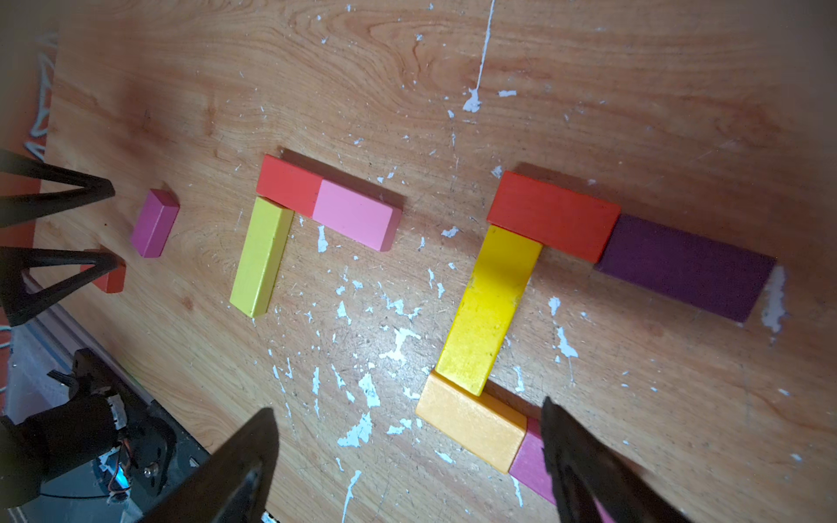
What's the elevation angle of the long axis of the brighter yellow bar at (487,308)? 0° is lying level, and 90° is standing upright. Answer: 0°
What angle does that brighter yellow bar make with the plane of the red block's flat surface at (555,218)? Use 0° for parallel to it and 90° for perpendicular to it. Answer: 0°
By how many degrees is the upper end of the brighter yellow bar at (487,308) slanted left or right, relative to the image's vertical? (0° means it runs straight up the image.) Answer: 20° right
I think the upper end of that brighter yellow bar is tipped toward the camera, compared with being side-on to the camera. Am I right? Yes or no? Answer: yes
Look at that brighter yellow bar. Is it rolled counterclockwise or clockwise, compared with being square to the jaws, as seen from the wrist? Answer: clockwise
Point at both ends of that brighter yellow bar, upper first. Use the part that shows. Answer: (514,233) and (459,386)
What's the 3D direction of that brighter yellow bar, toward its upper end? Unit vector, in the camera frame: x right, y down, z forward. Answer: x=0.32, y=-0.94, z=-0.15
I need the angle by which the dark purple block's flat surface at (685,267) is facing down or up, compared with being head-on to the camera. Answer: 5° down
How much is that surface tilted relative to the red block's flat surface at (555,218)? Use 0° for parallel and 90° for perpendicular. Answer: 2°
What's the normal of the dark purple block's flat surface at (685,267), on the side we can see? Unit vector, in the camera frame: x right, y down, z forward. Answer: x=-0.35, y=0.07, z=-0.94
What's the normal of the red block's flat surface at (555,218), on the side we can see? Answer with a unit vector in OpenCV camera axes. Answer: x=-0.35, y=0.03, z=-0.94
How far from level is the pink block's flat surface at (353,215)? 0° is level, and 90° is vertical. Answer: 1°
